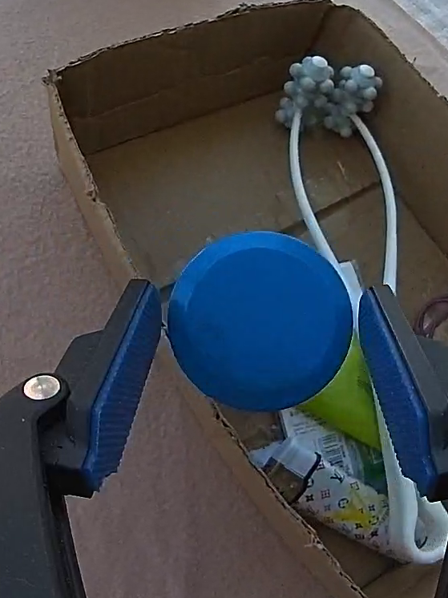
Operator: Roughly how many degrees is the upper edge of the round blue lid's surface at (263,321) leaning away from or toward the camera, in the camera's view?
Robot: Away by 8 deg
